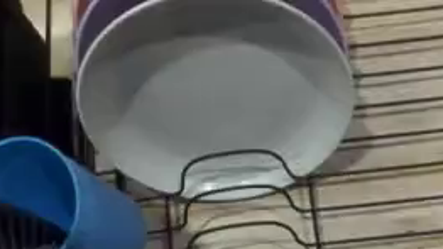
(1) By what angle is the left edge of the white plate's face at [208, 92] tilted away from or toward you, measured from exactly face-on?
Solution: Toward me by 1°.
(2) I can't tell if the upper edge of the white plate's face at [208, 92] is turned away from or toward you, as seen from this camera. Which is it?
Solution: Toward me.
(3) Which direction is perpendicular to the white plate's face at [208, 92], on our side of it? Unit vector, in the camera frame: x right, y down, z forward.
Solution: [0.03, 0.67, -0.74]
